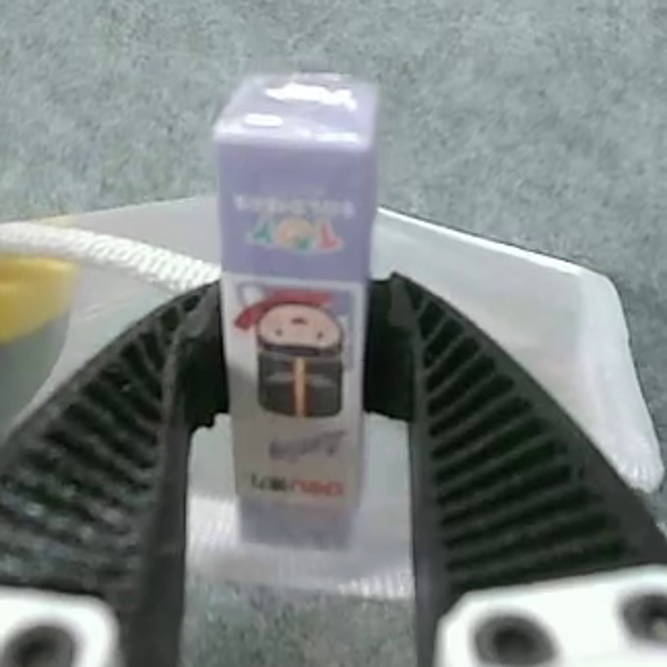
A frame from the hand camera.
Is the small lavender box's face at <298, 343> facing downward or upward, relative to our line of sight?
down
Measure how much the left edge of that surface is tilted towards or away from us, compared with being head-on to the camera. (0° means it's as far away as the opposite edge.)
away by 7°
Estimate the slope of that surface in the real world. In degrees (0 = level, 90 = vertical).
48°
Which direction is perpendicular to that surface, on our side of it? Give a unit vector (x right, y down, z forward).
x=-0.07, y=0.63, z=-0.78
